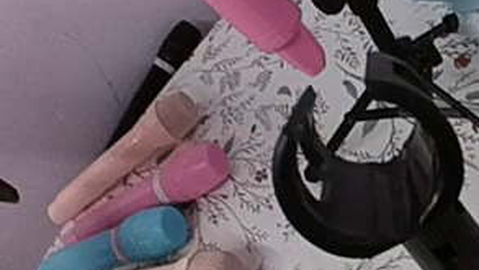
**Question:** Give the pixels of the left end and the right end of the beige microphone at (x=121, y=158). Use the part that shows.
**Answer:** (x=51, y=218) and (x=193, y=101)

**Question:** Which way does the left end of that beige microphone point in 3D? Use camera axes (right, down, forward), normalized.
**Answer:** [-0.78, 0.52, 0.35]

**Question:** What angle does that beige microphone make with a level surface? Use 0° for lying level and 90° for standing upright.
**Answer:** 3 degrees

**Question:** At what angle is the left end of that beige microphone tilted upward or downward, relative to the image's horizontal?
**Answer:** Downward by 39 degrees

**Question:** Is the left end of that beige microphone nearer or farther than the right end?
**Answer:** Farther

